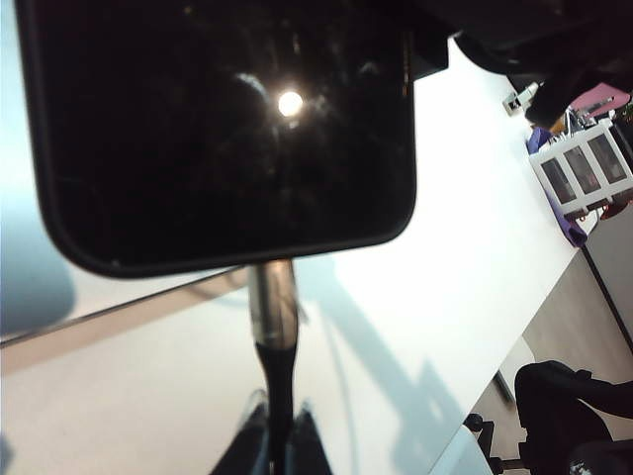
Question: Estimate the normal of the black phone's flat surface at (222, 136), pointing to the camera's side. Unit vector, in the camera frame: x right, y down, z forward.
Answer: [0.49, 0.08, -0.87]

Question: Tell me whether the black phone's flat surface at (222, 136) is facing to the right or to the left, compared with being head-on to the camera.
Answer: right

